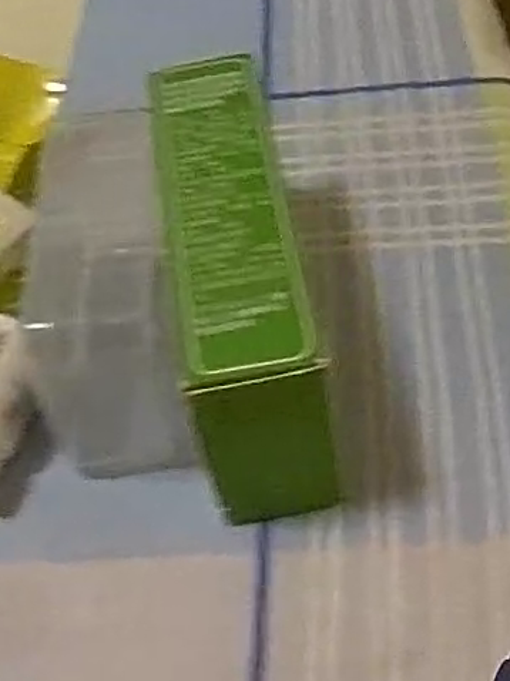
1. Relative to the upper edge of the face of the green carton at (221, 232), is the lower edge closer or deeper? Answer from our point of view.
Closer.
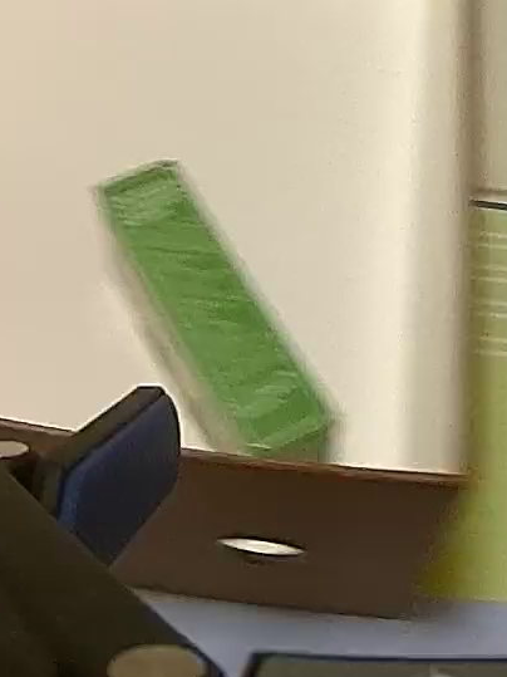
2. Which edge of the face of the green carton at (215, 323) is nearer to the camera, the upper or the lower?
The lower edge.
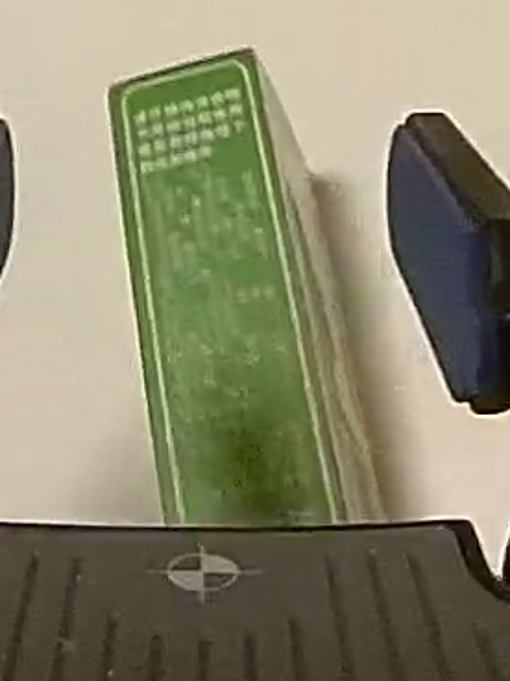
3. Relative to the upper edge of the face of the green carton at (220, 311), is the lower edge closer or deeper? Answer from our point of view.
Closer.
